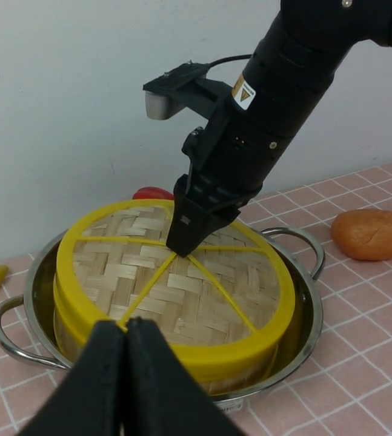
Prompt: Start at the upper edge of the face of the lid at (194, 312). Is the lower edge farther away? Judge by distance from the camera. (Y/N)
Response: N

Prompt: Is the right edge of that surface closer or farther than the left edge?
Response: farther

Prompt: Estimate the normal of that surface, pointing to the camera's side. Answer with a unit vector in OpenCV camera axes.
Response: [0.16, -0.78, -0.60]

